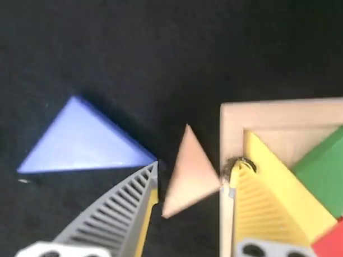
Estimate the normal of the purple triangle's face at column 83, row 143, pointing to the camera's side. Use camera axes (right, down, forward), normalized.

(0.00, 0.26, -0.97)

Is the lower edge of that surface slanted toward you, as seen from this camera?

No.

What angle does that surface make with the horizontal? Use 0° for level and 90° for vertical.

2°.

